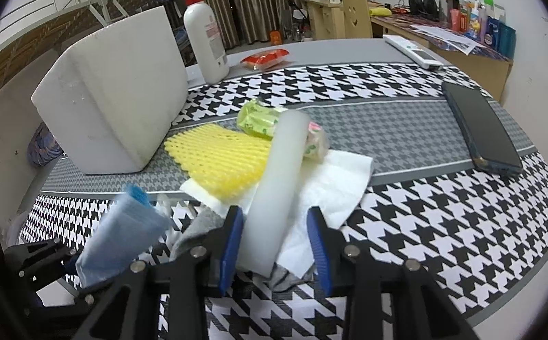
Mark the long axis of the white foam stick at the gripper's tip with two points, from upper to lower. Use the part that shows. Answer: 297,110 and 252,273
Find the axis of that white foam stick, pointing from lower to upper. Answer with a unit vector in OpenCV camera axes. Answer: (0.26, -0.90, 0.35)
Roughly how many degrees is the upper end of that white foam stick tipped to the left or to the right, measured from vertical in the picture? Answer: 16 degrees to the right
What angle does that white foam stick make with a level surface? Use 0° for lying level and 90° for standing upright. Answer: 16 degrees
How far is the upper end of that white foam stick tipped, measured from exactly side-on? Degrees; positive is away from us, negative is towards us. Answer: 17
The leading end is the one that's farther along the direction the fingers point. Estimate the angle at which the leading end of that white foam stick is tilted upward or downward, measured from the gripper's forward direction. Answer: 51 degrees upward
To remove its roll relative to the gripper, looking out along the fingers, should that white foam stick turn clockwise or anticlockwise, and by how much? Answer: Turn it 19 degrees anticlockwise
